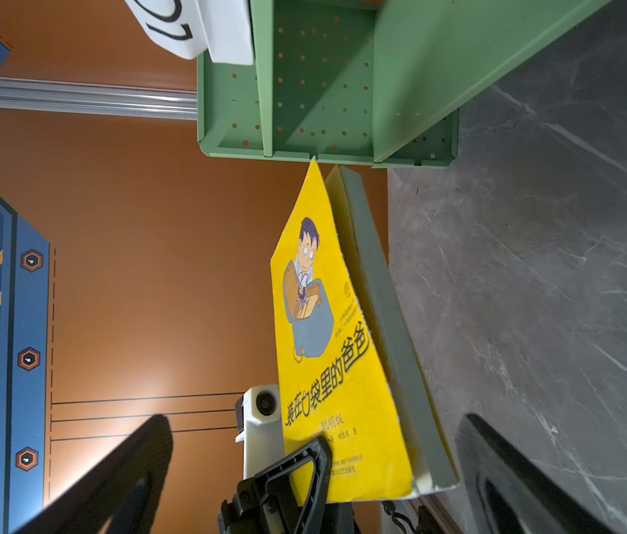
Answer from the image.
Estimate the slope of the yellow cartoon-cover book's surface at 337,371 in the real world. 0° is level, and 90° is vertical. 21°
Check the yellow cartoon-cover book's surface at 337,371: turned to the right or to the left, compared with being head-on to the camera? left
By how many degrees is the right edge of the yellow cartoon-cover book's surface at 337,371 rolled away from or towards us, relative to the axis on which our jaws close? towards by 62°
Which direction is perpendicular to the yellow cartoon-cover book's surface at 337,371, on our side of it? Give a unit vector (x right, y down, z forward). x=-0.87, y=-0.09, z=-0.48
